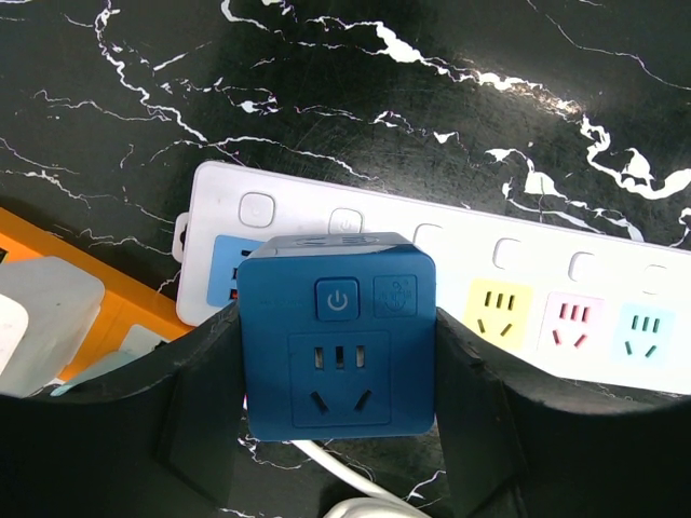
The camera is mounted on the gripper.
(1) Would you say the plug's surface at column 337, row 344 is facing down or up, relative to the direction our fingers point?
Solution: up
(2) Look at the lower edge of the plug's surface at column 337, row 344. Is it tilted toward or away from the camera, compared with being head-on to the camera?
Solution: away from the camera
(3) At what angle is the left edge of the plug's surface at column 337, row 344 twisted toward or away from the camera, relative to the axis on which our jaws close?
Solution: 2 degrees toward the camera
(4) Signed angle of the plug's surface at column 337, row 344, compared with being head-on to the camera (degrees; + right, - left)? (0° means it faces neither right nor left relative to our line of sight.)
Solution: 1
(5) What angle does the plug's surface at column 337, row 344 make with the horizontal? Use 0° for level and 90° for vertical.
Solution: 4 degrees
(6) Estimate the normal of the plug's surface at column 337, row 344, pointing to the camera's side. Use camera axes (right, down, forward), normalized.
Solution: x=0.03, y=0.13, z=-0.99
